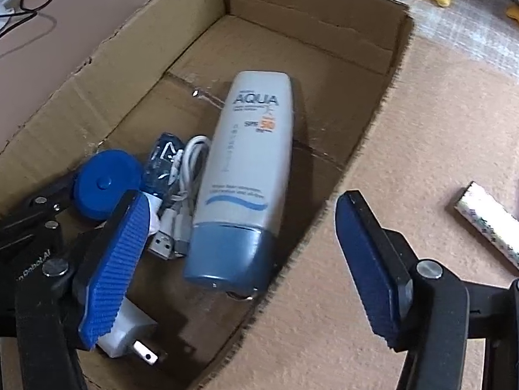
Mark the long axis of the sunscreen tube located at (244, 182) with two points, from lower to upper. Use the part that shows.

(224, 294) and (264, 69)

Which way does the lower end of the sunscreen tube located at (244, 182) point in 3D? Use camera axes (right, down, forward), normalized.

[-0.13, 0.89, -0.43]

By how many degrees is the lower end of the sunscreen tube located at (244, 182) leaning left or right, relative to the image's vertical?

10 deg left

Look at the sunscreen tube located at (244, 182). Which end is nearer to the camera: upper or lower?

lower

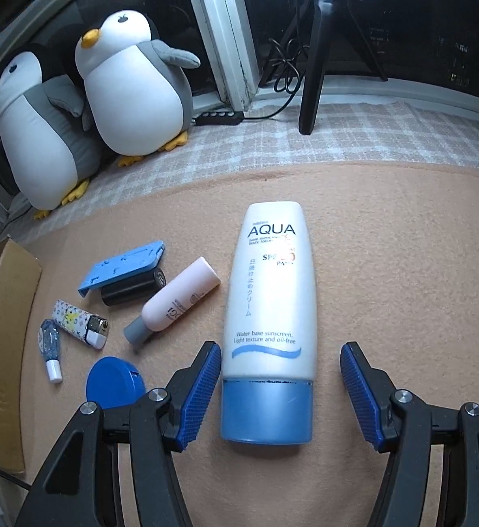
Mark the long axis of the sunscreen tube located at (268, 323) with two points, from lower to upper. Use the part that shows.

(264, 445) and (274, 200)

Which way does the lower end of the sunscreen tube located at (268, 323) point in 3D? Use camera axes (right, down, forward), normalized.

[-0.10, 0.86, -0.51]

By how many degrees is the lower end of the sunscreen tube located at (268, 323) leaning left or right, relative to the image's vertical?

2 deg left

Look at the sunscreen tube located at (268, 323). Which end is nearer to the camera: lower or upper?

lower

